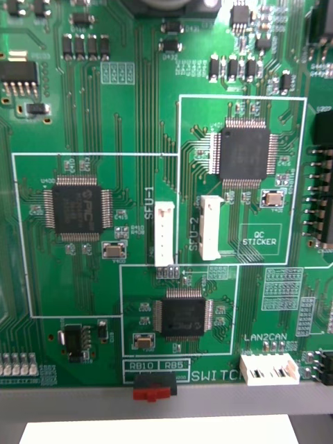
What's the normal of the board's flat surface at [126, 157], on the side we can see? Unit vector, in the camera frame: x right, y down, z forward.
(0.06, 0.23, -0.97)
